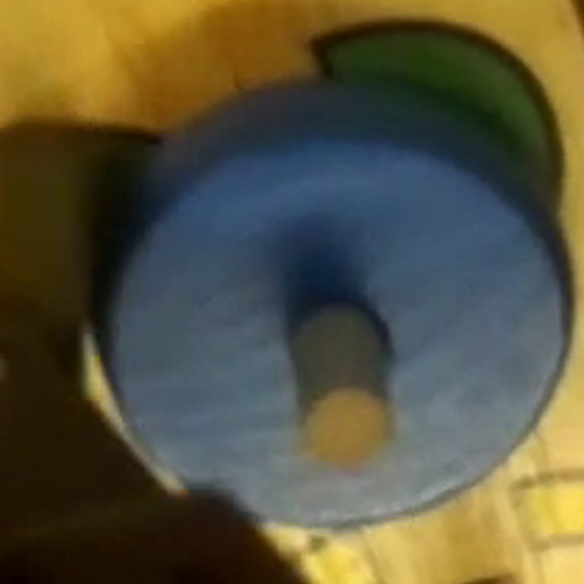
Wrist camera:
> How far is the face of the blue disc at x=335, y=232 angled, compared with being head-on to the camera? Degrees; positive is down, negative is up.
26
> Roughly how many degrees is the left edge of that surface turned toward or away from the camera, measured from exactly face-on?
toward the camera by 7°
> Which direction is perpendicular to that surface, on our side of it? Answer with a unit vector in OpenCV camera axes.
x=0.10, y=0.46, z=-0.88
